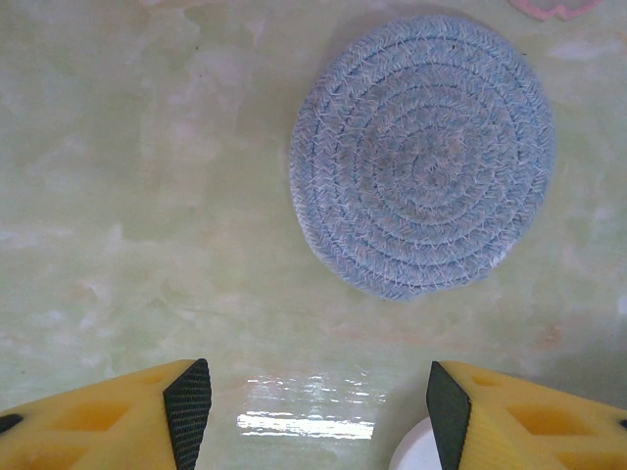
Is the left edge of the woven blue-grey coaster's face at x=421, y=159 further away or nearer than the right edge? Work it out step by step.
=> Normal (right, down, forward): (0.10, 0.17, -0.98)
Result: Nearer
